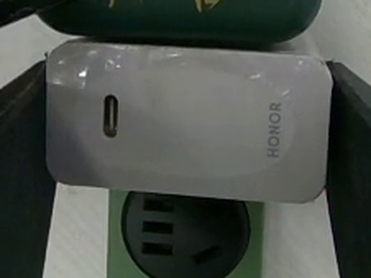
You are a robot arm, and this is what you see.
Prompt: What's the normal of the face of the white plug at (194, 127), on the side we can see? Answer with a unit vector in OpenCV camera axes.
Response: [-0.12, 0.25, -0.96]

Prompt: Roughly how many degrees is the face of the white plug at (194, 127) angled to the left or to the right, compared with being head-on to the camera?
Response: left by 6 deg

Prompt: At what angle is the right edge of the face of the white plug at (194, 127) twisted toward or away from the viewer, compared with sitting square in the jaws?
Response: toward by 6 deg

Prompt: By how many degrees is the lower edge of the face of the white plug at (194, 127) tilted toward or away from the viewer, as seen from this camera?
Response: away by 13 deg

